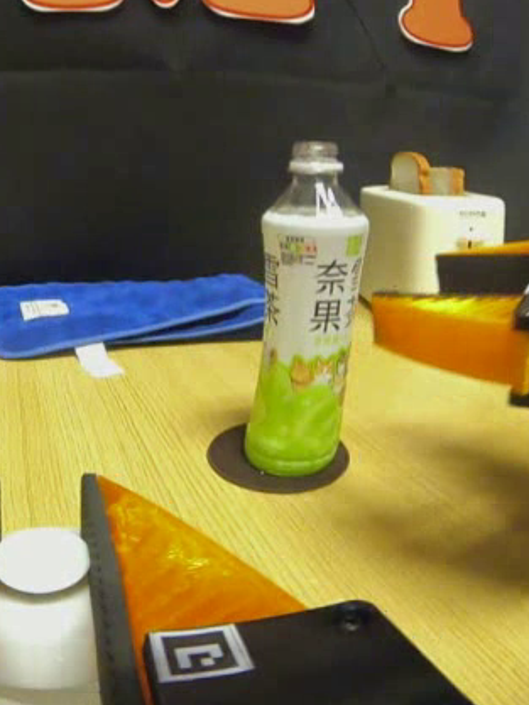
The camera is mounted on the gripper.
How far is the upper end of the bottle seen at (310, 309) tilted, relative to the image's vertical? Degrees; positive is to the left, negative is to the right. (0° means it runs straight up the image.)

-6

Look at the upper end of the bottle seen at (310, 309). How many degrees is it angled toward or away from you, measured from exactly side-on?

Toward me by 22 deg.

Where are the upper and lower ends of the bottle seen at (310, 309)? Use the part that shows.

(316, 141) and (280, 476)

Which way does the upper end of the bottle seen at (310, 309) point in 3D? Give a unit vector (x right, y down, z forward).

x=0.07, y=-0.90, z=-0.42

